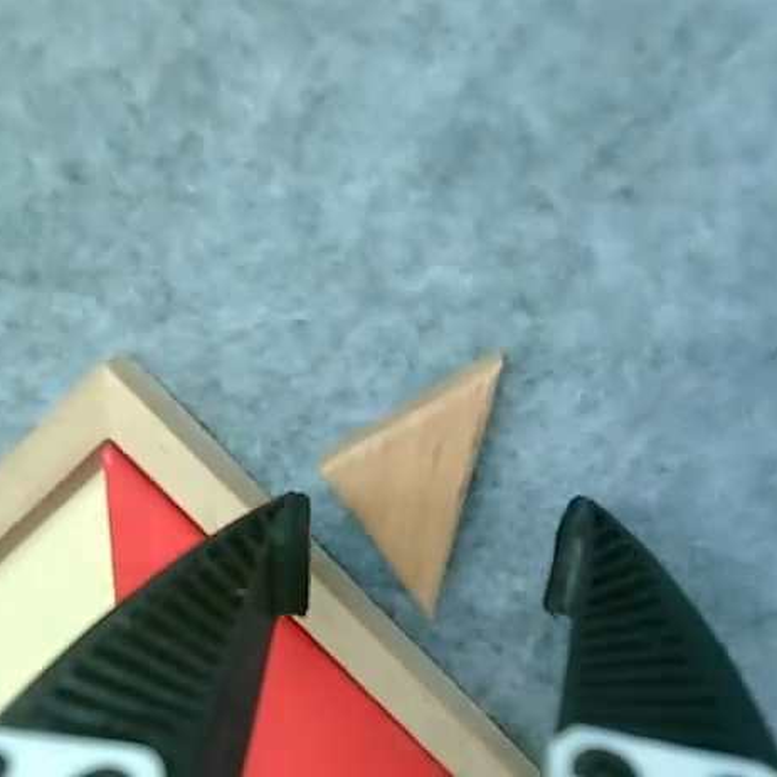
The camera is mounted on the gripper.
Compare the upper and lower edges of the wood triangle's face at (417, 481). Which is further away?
the lower edge

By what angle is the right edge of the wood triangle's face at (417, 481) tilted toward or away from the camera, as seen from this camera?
toward the camera by 4°

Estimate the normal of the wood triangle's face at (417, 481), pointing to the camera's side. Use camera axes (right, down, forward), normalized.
[-0.09, 0.31, -0.95]

